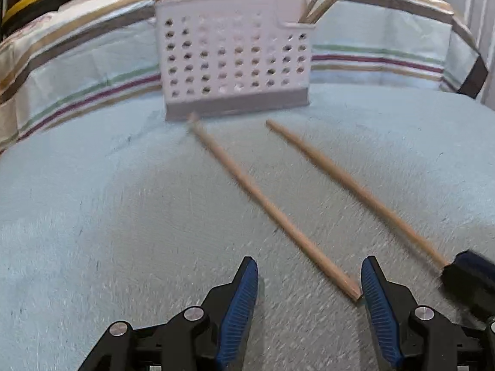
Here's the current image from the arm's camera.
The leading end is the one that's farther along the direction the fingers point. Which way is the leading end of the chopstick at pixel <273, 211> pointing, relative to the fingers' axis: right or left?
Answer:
left
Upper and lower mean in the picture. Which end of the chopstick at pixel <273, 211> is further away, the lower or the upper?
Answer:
upper
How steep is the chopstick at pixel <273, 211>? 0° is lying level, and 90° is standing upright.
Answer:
1°
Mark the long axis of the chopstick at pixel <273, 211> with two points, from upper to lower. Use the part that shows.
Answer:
<190, 121> and <360, 297>
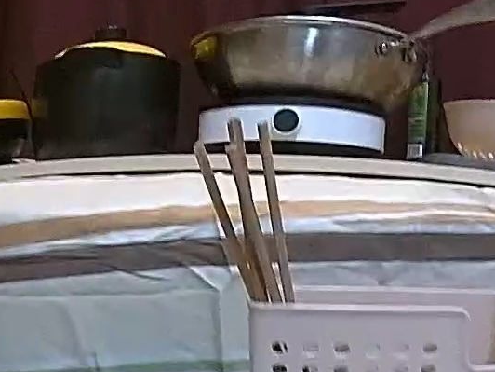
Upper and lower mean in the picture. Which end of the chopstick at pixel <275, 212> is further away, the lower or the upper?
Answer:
lower
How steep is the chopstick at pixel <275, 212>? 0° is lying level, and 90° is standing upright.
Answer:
74°
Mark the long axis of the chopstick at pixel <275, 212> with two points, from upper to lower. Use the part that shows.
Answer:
<261, 121> and <290, 302>
